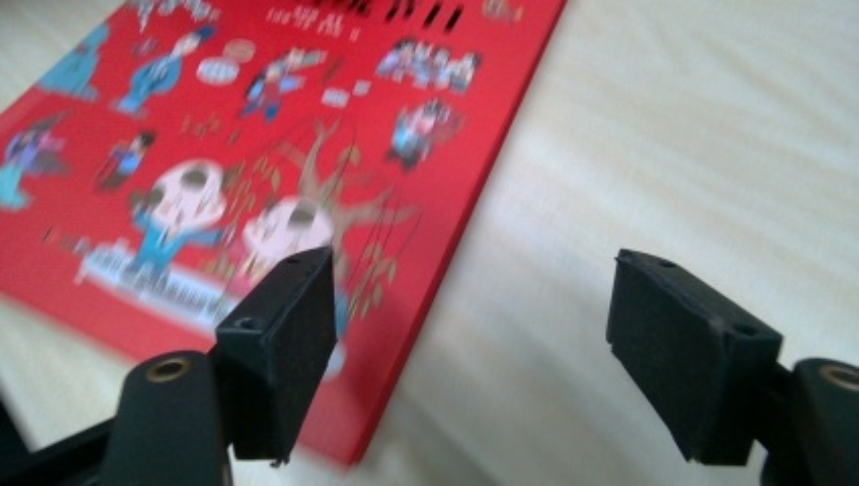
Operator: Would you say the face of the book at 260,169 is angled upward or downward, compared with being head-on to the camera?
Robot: upward
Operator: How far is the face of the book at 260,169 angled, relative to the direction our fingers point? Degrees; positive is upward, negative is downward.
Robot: 43
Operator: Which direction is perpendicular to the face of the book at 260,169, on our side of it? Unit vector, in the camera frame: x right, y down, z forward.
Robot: (-0.05, -0.42, -0.91)
